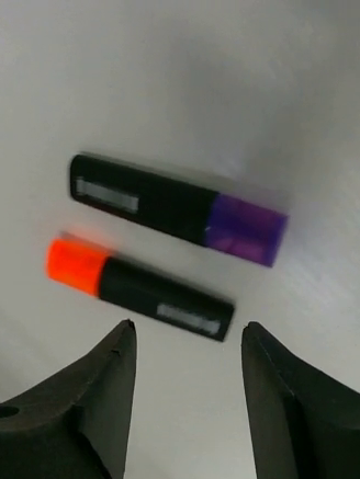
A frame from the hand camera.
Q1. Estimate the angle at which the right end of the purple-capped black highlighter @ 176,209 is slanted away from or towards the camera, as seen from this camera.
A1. 20 degrees towards.

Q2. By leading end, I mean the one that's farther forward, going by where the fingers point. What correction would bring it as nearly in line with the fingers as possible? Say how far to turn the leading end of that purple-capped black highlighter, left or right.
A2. Turn it 66 degrees right.

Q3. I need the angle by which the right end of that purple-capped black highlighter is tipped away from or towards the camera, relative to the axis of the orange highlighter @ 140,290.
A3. 5 degrees towards.

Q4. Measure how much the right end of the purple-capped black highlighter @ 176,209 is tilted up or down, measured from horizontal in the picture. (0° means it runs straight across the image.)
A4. 18 degrees down.

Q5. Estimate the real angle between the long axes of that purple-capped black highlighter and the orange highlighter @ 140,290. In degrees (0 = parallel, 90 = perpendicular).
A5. 6 degrees.

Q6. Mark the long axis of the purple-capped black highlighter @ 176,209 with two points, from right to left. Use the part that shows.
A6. 280,243 and 67,174

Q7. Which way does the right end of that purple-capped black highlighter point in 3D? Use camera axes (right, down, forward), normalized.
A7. [0.91, 0.31, -0.29]

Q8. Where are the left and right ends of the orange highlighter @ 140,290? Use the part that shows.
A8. 47,252 and 229,326

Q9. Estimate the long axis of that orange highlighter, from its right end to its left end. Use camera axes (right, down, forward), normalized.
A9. [-0.92, -0.35, 0.20]

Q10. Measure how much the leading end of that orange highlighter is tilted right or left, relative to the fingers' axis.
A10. 68 degrees left.

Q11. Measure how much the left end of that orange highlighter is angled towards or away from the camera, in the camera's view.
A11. 14 degrees away.

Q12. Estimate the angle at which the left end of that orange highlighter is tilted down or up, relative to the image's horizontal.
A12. 22 degrees up.

